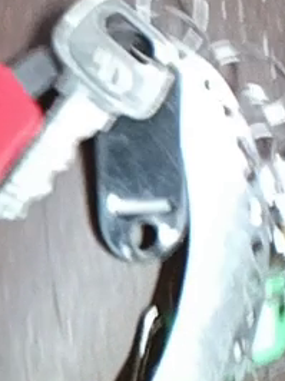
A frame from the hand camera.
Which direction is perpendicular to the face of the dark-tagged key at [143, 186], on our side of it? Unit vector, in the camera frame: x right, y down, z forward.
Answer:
[0.51, 0.07, -0.86]
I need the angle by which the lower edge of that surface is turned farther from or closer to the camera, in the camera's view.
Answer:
farther from the camera by 4°
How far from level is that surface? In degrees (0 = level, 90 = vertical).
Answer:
5°
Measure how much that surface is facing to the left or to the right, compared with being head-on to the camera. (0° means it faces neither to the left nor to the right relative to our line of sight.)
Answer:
to the right by 31°
